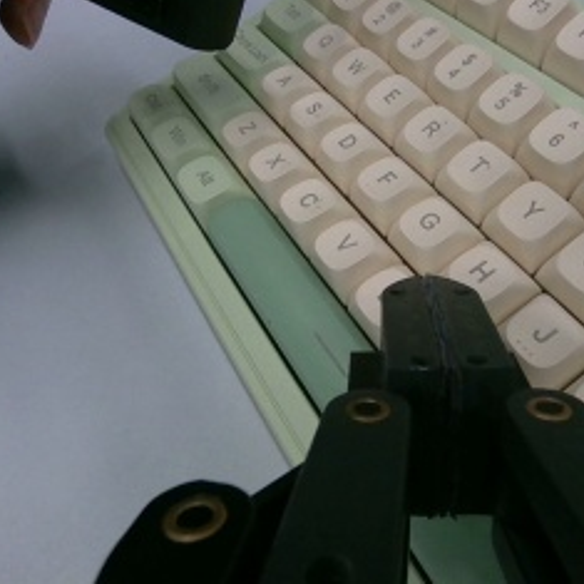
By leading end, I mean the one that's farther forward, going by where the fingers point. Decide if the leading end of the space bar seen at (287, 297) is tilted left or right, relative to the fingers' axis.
left

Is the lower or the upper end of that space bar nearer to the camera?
lower

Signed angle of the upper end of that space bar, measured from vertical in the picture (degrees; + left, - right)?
33

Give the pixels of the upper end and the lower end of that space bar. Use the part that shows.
(225, 201) and (349, 390)

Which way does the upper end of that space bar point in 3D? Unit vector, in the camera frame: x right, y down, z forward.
[-0.44, -0.66, 0.61]

